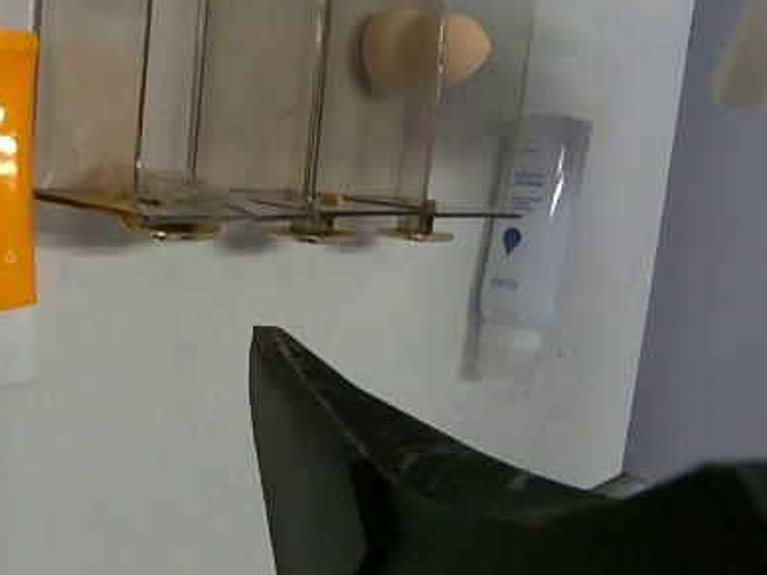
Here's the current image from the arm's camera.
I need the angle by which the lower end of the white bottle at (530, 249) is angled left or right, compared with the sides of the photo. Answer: left by 14°
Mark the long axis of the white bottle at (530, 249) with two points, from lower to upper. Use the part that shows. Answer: (499, 376) and (562, 118)
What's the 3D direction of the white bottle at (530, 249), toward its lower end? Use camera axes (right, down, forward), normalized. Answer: [-0.22, 0.97, 0.04]
